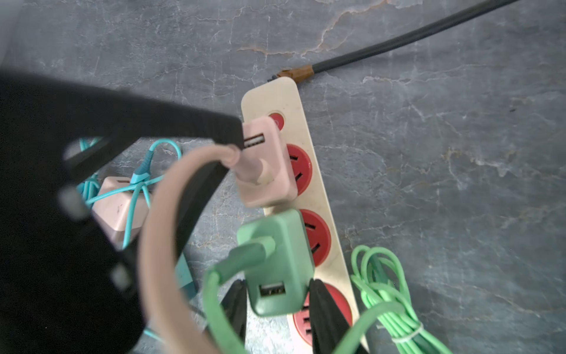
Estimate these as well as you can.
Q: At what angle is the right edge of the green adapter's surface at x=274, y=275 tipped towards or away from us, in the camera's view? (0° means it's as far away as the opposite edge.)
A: Towards by 16 deg.
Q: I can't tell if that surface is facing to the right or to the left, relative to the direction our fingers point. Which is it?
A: Left.
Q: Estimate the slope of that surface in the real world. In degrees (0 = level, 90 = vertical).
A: 1 deg.
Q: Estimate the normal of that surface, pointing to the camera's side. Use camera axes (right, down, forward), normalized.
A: (-0.21, -0.08, -0.97)
